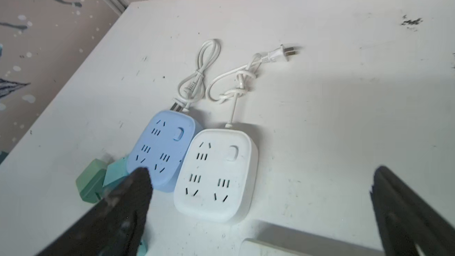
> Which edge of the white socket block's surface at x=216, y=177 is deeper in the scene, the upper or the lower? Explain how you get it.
Normal (right, down, forward): [-0.44, -0.39, -0.81]
Result: upper
